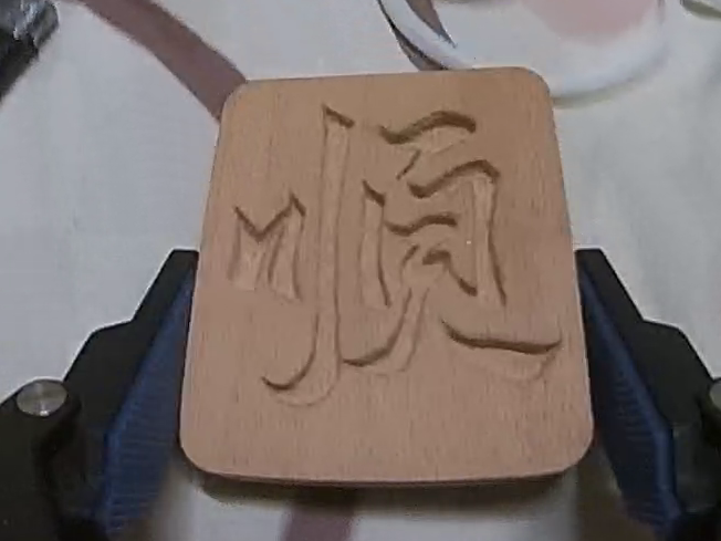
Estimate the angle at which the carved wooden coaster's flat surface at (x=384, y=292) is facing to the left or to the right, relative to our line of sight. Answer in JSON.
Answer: {"direction": "left", "degrees": 3}
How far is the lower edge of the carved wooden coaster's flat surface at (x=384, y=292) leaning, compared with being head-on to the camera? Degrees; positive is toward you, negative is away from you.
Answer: 20
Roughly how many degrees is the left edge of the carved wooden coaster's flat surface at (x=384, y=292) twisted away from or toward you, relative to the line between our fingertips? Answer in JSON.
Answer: {"direction": "away", "degrees": 4}
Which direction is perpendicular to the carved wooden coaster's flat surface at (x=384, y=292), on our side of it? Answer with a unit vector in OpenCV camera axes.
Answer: [-0.08, -0.38, -0.92]
